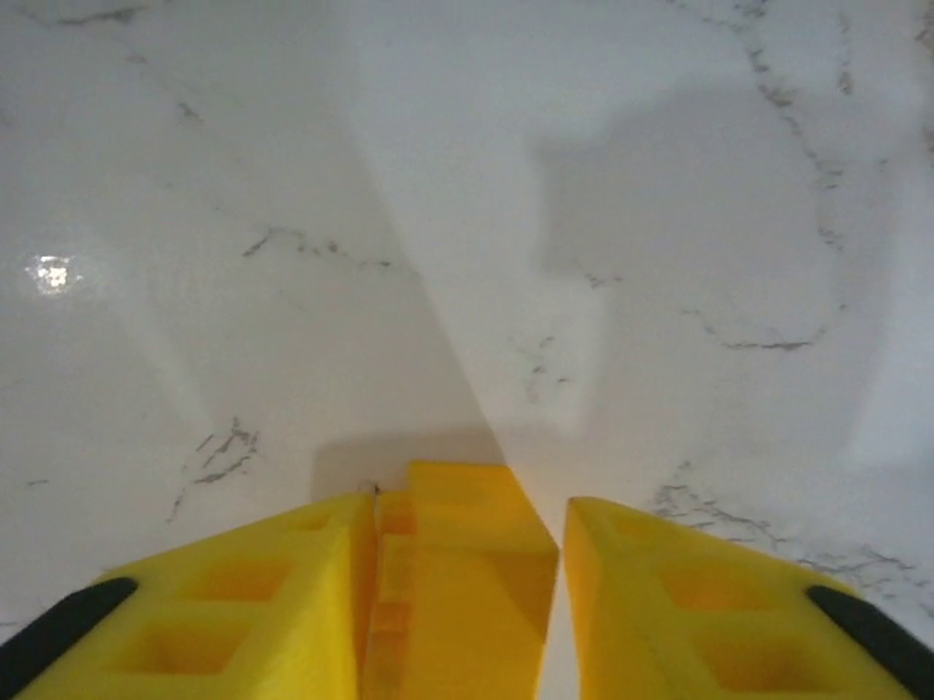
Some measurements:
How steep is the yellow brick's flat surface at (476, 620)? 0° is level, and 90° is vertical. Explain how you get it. Normal (right, down, forward): (0.14, 0.21, -0.97)
Up: (0.16, 0.17, -0.97)
Result: 2°
